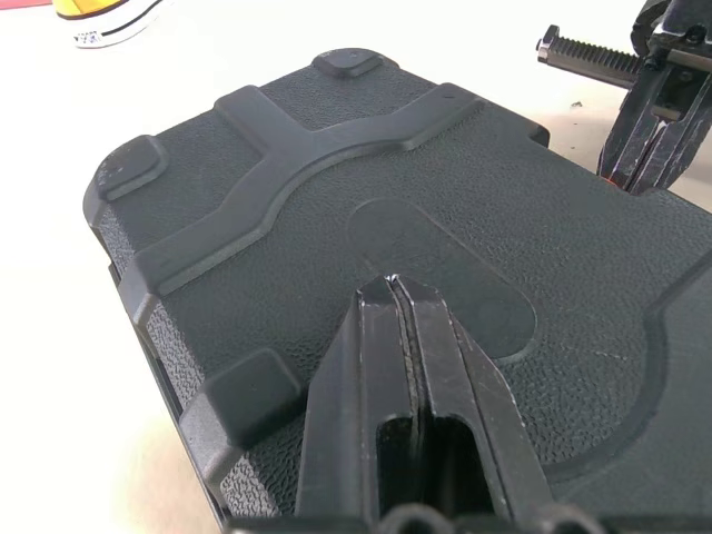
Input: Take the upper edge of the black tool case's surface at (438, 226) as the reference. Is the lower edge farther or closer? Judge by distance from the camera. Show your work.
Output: Normal (right, down, forward): [-0.07, -0.63, -0.78]
Result: Closer
